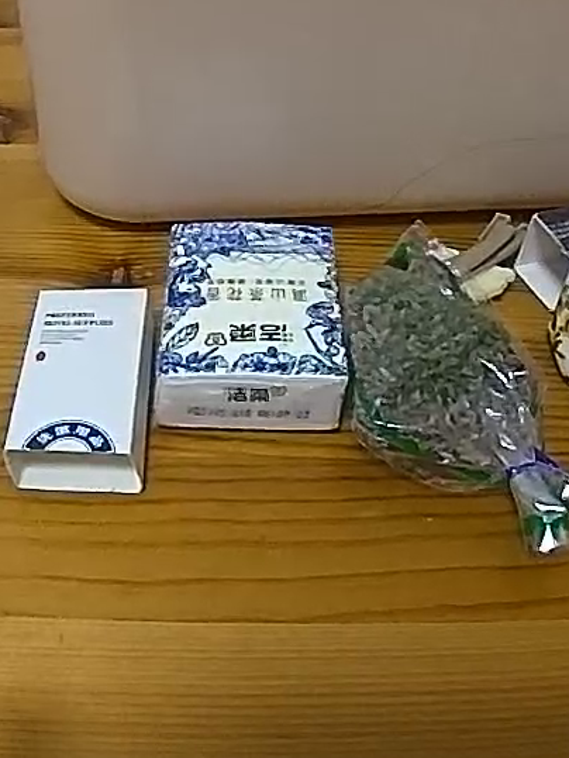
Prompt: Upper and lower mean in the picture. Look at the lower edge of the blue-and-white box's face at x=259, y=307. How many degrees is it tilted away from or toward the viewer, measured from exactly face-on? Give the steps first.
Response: Normal (right, down, forward): (0.03, -0.70, -0.71)
Result: Toward by 49°.

